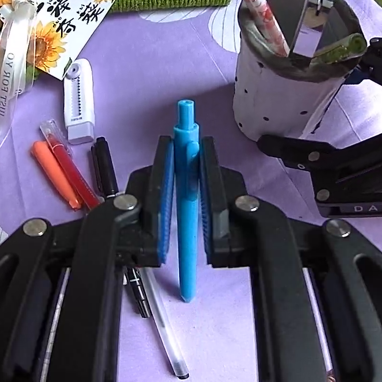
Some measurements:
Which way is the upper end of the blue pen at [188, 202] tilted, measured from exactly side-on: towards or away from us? towards us
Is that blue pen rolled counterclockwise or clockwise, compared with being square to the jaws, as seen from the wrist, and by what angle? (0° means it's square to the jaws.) counterclockwise by 1 deg
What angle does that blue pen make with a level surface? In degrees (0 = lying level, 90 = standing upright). 49 deg
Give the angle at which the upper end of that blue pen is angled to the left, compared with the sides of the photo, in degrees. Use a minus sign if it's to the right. 0
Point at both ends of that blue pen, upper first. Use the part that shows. [187, 99] and [188, 302]
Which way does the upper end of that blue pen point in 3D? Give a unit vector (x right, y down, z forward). [0.00, -0.79, -0.62]
